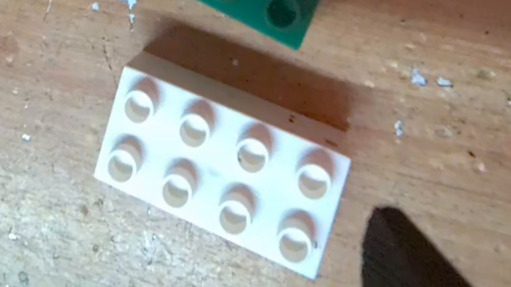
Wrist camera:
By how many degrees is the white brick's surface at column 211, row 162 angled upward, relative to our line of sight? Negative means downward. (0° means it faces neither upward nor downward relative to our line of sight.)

-19

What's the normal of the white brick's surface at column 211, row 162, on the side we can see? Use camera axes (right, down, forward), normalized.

[-0.09, 0.29, -0.95]

